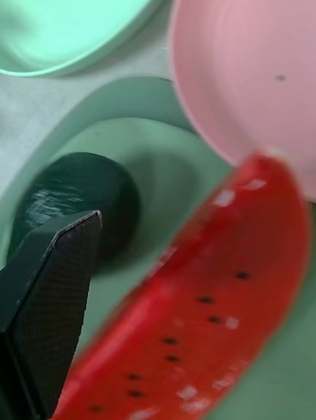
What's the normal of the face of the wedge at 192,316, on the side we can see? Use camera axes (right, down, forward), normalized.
x=0.31, y=0.45, z=-0.84

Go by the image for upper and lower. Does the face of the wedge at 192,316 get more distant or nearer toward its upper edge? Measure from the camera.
Nearer

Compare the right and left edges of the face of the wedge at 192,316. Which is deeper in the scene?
Right

